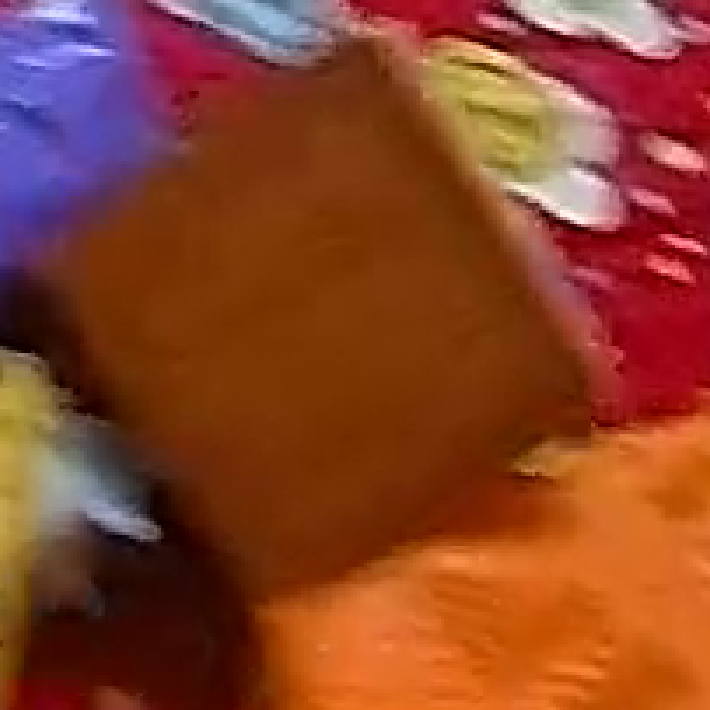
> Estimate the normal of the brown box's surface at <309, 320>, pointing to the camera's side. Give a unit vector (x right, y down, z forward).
x=-0.09, y=0.18, z=-0.98
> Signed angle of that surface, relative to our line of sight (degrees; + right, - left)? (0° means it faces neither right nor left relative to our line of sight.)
-6
